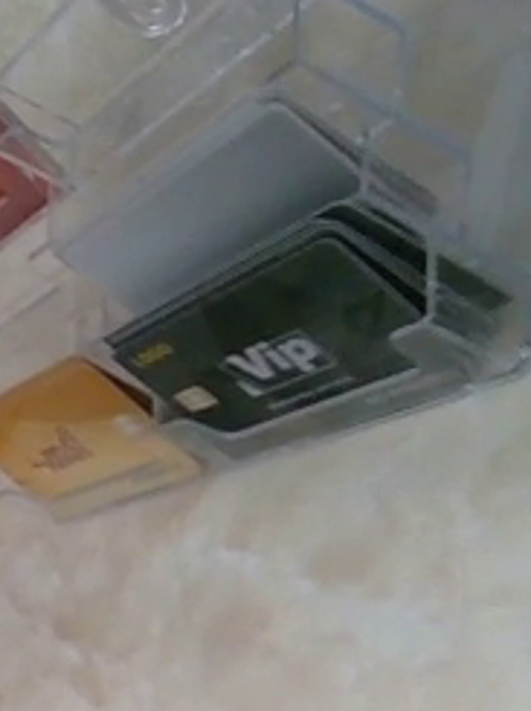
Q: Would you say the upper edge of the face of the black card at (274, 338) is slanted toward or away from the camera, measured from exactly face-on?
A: Toward the camera
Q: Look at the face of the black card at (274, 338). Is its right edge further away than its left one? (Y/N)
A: N
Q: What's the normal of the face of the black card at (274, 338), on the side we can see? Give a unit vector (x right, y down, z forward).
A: x=-0.34, y=0.72, z=-0.60
